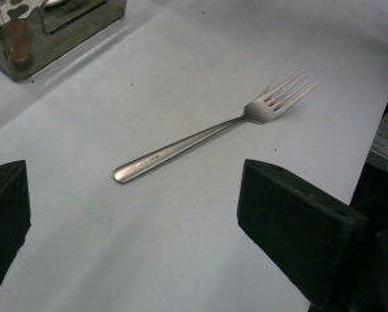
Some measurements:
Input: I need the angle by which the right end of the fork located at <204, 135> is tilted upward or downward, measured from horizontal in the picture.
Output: 25° upward.
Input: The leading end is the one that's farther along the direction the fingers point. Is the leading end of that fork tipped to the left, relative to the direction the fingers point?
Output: No.
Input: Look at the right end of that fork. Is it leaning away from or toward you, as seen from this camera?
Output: Away from me.
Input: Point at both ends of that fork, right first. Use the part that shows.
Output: <316, 84> and <114, 177>
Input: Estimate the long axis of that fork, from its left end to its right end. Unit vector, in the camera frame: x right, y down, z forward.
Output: [0.77, -0.38, 0.51]
